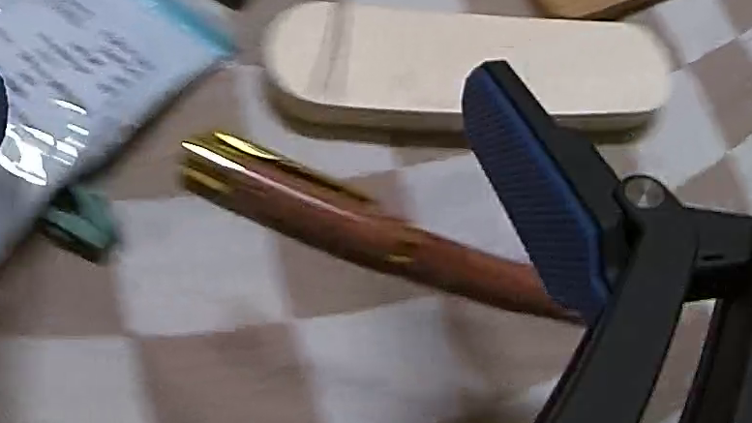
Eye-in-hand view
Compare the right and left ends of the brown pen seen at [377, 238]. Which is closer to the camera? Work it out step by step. Ends: right [579, 306]; left [181, 146]
Axis, left to right (right, down, forward): (0.90, 0.41, 0.14)
Result: Left
